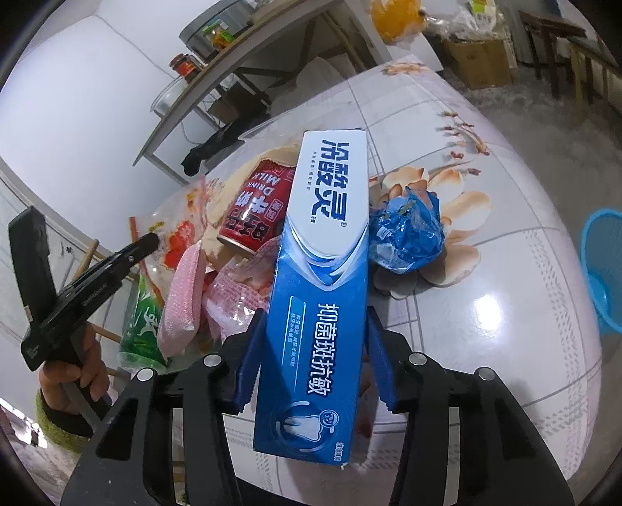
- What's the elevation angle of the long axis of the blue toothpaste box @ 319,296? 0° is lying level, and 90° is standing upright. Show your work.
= Ends: upper 334,127; lower 302,462
Axis, lower to upper (right, down, forward): x=0.10, y=-0.90, z=0.42
Up: x=-0.57, y=-0.48, z=-0.67
Result: 6 degrees.
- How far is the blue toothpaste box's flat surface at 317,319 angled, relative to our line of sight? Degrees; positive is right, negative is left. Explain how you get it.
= Normal (right, down, forward): x=-0.11, y=-0.43, z=-0.90
Result: -5
